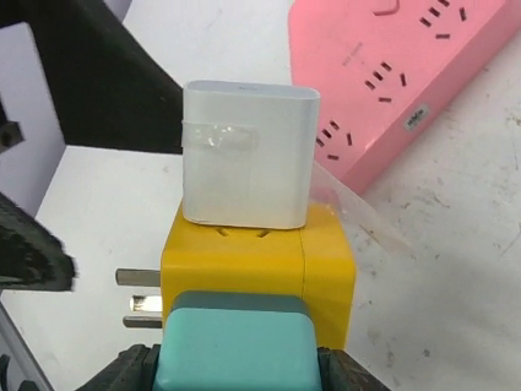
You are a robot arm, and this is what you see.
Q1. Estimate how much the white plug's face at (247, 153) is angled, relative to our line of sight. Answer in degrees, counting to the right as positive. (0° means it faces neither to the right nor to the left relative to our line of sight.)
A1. -4

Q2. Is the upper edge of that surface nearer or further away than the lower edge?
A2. Nearer

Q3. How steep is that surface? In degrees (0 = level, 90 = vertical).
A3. 55 degrees

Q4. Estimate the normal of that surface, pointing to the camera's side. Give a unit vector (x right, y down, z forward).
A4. x=-0.05, y=0.26, z=-0.96

